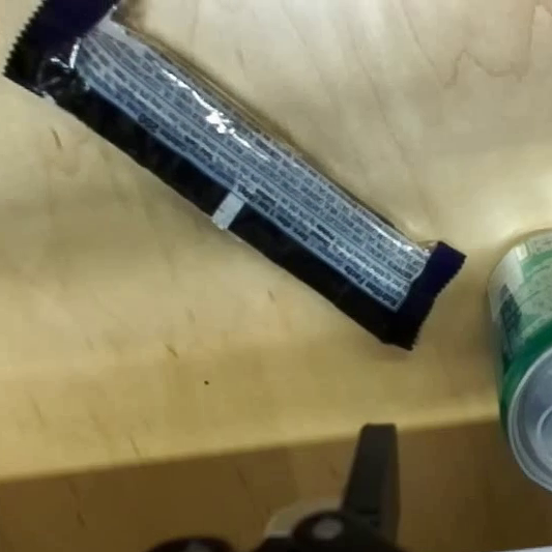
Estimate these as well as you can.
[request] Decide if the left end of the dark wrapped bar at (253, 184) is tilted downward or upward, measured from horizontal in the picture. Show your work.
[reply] Ends: left (30, 17); right (433, 319)
Result: up
